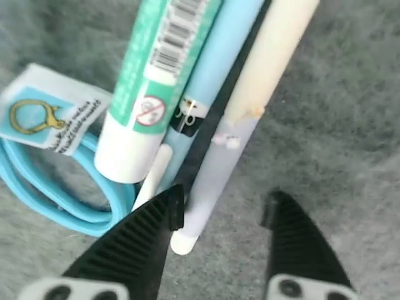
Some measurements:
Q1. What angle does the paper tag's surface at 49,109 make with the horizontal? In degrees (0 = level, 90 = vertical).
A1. 25°

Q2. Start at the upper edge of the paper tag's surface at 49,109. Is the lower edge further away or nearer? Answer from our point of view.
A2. further away

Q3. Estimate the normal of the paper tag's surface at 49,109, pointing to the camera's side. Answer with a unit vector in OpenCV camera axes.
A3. x=0.37, y=0.58, z=-0.73

